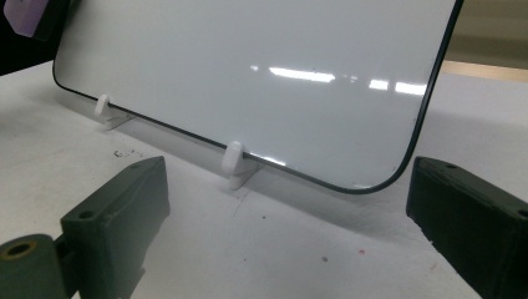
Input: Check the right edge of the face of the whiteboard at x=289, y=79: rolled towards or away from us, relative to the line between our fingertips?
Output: Towards
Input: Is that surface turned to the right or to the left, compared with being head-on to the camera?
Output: Left
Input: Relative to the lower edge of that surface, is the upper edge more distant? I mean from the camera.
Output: Yes
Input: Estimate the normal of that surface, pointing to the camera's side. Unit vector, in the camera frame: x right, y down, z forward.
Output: (-0.45, -0.08, -0.89)
